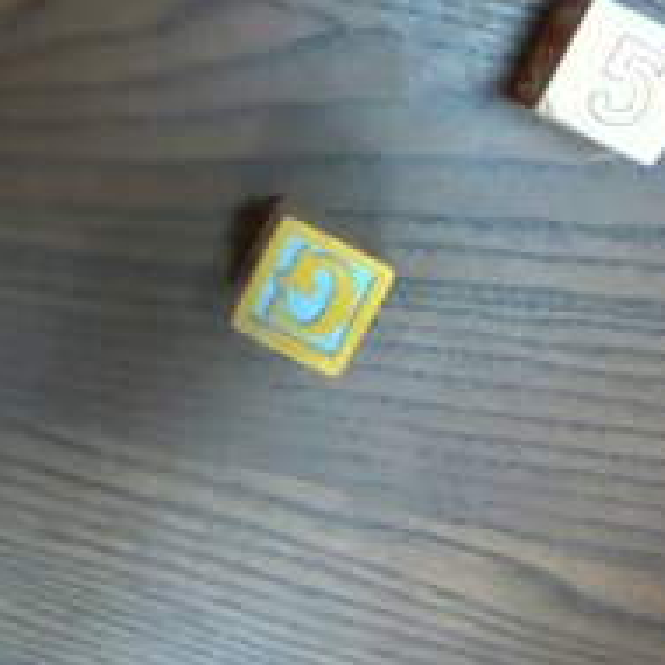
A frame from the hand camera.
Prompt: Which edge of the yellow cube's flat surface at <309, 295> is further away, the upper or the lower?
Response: lower

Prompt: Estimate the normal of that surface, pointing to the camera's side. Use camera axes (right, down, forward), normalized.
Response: [0.06, 0.28, -0.96]

